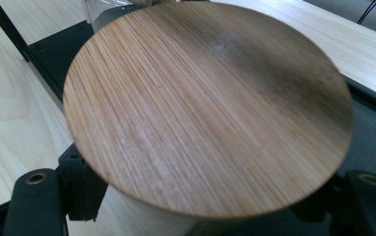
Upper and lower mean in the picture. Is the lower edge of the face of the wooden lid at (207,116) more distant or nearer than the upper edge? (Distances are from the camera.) nearer
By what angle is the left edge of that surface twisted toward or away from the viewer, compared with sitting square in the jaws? 1 degree away from the viewer
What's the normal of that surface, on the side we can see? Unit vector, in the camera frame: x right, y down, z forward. x=0.07, y=-0.51, z=-0.86
